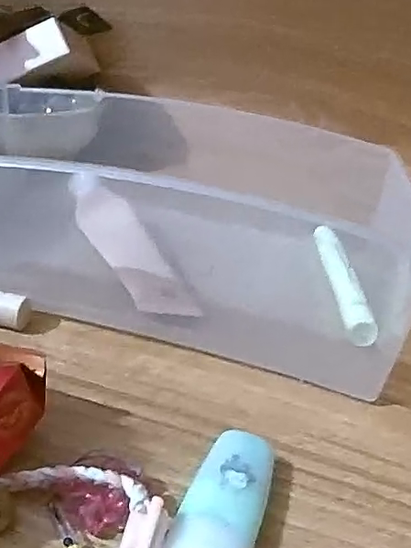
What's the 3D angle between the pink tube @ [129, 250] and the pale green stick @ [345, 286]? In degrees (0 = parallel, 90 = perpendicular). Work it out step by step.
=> Ends: upper [74, 174]; lower [182, 328]
Axis, lower to upper (right, down, forward): (-0.48, -0.80, -0.36)
Other ends: upper [319, 226]; lower [367, 347]
Other axis, lower to upper: (-0.45, -0.82, -0.36)
Result: 2 degrees
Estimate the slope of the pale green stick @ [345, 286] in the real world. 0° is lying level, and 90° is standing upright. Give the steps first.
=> Ends: upper [319, 226]; lower [367, 347]
Axis, lower to upper (right, down, forward): (-0.45, -0.82, -0.36)
Up: (0.14, -0.88, -0.46)
Result: 55 degrees
